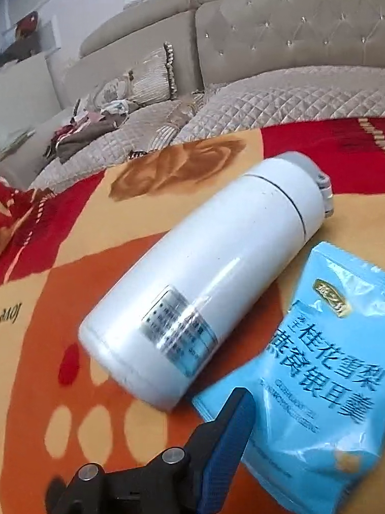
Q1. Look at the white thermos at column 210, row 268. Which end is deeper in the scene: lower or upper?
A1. upper

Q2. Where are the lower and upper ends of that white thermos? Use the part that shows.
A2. column 117, row 383 and column 318, row 166

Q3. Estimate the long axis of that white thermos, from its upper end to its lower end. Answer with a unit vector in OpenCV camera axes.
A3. (-0.67, 0.66, -0.33)

